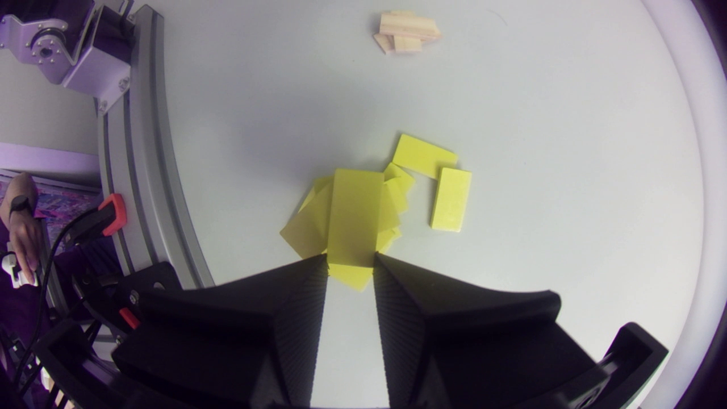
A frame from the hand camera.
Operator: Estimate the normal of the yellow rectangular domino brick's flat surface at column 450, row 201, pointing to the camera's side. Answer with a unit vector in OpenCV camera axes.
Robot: (-0.03, 0.16, -0.99)
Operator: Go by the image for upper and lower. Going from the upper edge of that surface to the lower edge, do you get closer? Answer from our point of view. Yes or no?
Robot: no
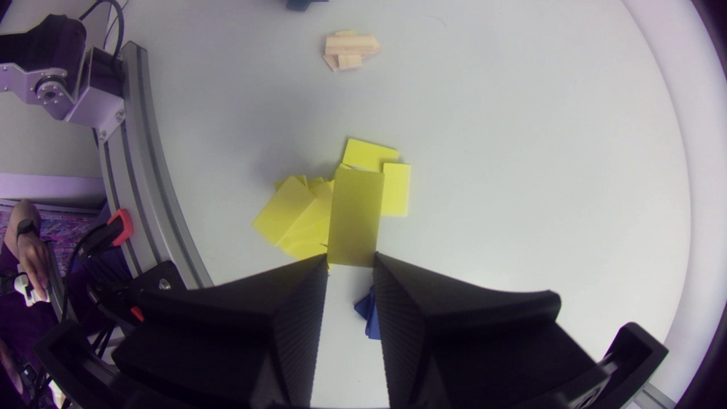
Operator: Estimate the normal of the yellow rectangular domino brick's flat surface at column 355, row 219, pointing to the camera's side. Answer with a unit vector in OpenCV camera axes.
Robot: (0.04, 0.06, -1.00)
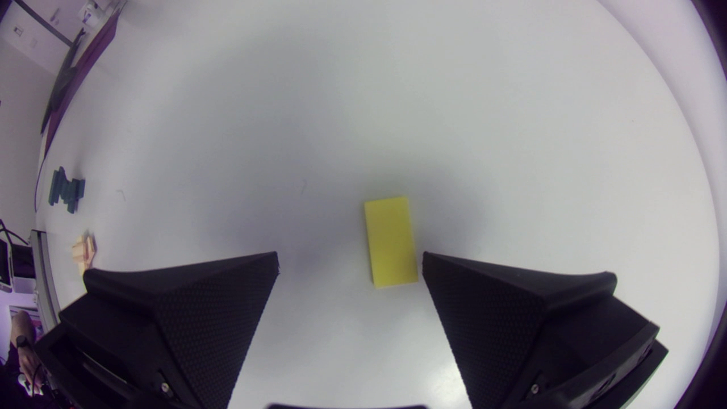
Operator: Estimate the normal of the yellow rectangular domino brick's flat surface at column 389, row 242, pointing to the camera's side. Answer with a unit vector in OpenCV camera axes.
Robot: (-0.12, -0.12, -0.99)
